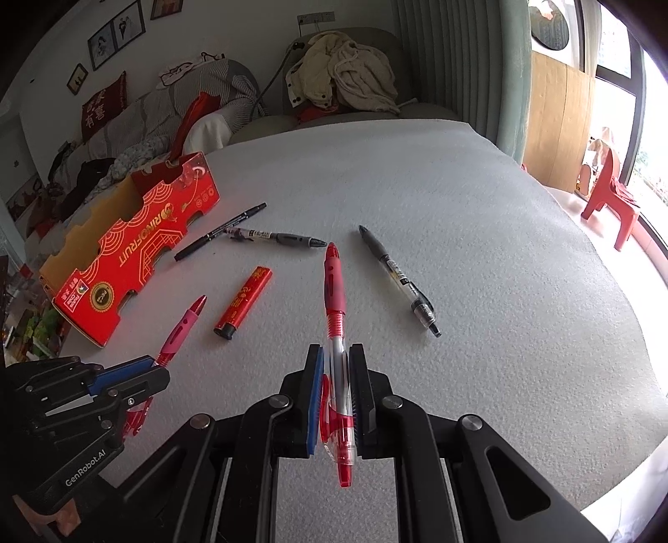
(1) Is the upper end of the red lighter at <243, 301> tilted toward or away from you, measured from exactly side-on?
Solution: away from me
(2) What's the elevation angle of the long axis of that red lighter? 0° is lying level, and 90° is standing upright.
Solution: 2°
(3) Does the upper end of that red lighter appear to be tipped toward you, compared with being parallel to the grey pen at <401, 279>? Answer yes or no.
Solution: yes
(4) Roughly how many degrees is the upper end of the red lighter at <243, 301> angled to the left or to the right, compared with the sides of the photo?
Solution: to the right by 34°
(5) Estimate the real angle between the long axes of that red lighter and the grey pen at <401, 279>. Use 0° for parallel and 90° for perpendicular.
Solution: 41°
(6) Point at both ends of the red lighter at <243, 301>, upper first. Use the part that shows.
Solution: <267, 267> and <220, 336>
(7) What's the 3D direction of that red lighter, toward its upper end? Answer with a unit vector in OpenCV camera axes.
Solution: (0.35, -0.69, 0.63)
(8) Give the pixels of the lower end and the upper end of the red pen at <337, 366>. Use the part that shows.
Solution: <341, 487> and <332, 243>
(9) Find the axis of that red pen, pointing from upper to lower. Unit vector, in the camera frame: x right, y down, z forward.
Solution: (0.03, 0.76, -0.65)
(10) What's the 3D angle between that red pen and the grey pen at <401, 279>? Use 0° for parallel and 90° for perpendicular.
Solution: 20°
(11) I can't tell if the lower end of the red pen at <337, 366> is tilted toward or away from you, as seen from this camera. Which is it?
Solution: toward me
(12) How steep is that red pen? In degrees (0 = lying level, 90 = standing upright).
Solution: 3°
